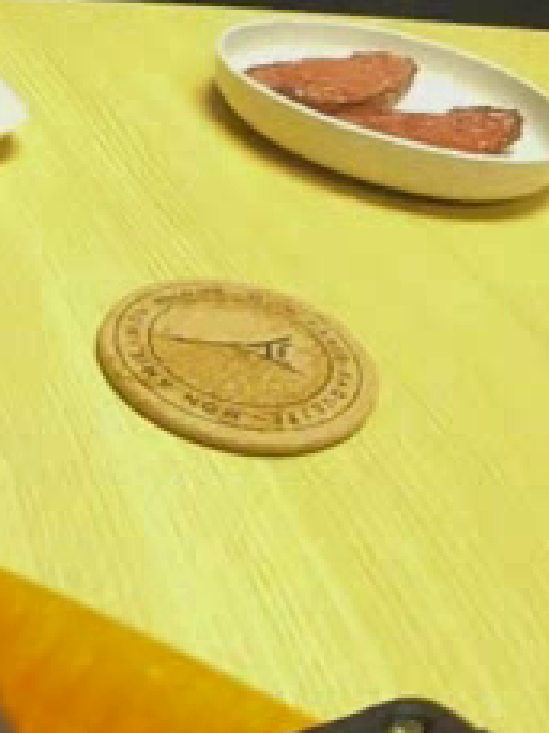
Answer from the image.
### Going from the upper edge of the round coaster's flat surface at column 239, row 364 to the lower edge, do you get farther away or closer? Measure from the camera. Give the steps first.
Normal (right, down, forward): [0.33, -0.71, -0.63]
Result: closer

